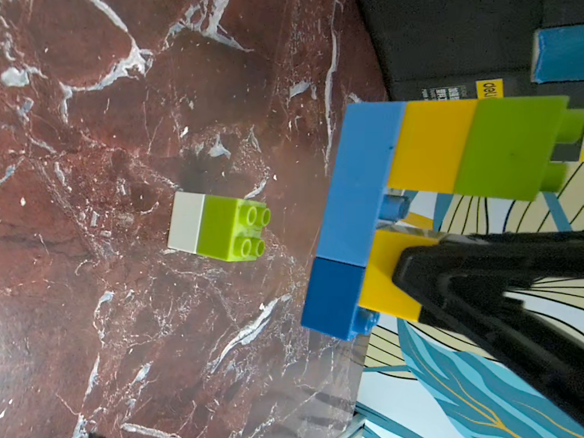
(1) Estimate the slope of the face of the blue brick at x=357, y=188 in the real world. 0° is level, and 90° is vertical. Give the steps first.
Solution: Normal (right, down, forward): [-0.33, 0.03, -0.94]
Up: [0.92, 0.15, -0.35]
Result: 88 degrees
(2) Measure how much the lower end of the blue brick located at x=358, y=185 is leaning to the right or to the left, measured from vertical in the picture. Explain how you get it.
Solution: Ends: lower x=338, y=262; upper x=380, y=102
Result: to the left by 15 degrees
